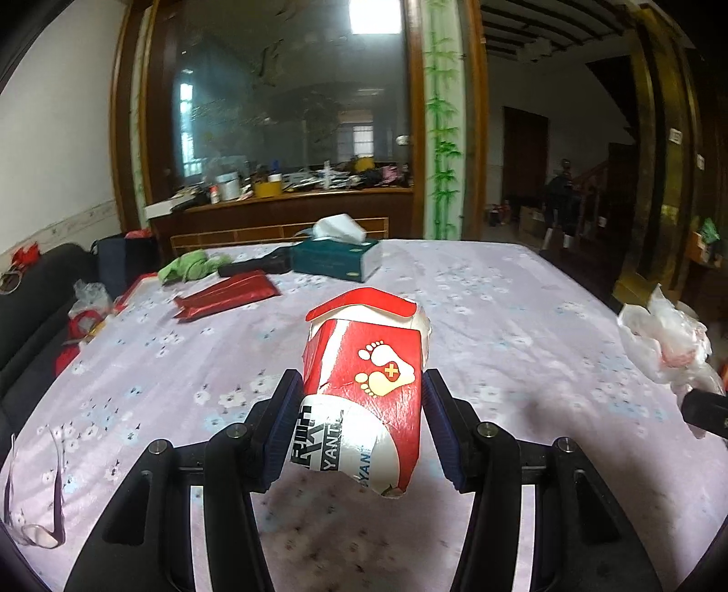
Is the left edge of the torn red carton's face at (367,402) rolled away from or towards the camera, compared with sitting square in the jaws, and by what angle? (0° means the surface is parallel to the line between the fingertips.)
towards by 6 degrees

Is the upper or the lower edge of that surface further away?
upper

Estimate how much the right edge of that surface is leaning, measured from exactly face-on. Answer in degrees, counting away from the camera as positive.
8

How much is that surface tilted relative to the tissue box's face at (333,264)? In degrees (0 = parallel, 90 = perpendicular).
62 degrees

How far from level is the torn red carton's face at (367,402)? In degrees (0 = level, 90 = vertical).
30 degrees

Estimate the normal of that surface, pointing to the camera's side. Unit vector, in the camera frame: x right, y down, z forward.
(0.12, -0.52, -0.84)

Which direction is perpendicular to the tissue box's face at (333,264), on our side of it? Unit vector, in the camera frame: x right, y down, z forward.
(-0.40, 0.37, -0.84)

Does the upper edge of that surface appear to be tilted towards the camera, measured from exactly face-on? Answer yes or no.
yes

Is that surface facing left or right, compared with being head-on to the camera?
left

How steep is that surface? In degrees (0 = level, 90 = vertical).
85 degrees

